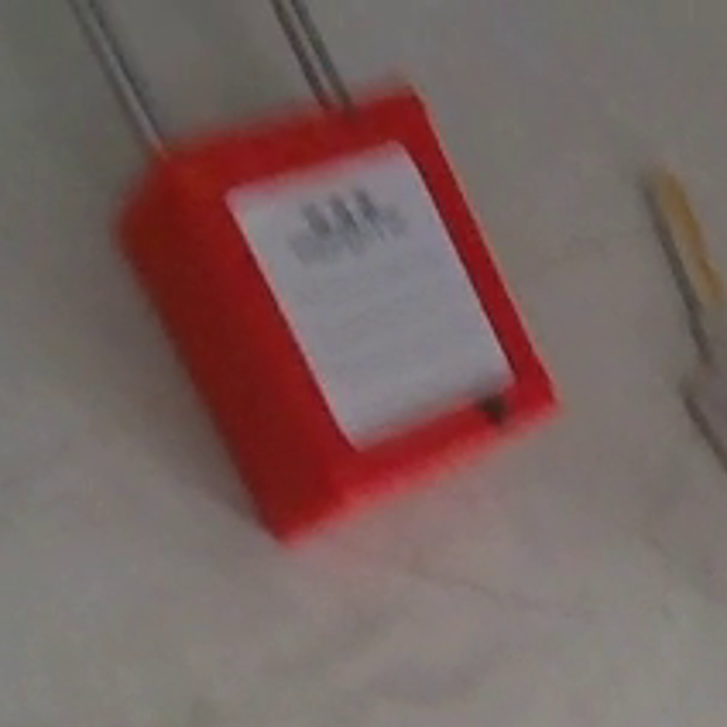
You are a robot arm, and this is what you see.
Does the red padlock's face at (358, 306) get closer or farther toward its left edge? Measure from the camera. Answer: closer
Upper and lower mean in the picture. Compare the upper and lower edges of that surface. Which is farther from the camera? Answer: upper
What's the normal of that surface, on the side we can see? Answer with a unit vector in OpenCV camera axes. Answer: x=0.43, y=-0.33, z=-0.84
